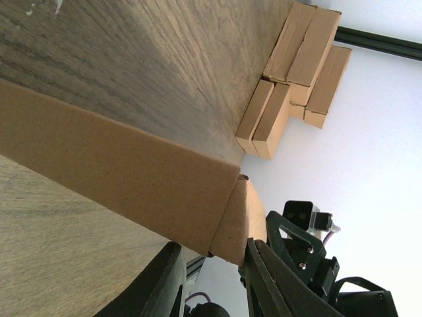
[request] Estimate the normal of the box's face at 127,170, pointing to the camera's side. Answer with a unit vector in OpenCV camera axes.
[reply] [-0.23, -0.25, -0.94]
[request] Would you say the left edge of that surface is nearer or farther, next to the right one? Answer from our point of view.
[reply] farther
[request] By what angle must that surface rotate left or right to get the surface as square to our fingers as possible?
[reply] turn it right by 16°
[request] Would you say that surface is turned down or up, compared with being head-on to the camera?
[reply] up
